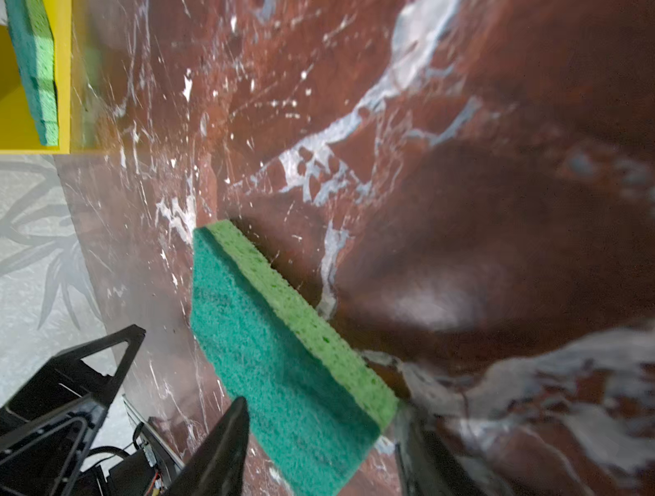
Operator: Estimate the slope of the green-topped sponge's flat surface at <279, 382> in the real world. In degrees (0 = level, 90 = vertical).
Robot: 1°
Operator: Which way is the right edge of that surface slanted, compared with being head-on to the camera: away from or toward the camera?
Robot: toward the camera
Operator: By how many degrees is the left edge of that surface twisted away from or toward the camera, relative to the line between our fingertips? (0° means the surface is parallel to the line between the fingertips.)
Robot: away from the camera by 43°
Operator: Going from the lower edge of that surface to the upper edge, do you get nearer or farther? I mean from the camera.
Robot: nearer
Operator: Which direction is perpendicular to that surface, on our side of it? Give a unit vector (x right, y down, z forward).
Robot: (-0.65, 0.21, -0.73)
